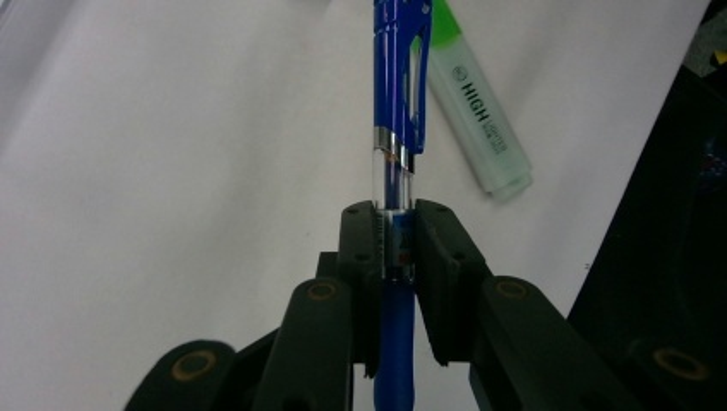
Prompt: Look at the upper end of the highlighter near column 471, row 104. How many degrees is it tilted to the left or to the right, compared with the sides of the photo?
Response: 23° left

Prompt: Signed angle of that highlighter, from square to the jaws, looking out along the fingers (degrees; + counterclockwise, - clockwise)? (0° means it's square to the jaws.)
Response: 25

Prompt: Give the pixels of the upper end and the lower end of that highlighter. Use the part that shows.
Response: column 428, row 4 and column 511, row 199

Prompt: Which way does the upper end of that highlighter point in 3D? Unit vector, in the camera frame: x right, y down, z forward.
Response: x=-0.41, y=-0.91, z=-0.04

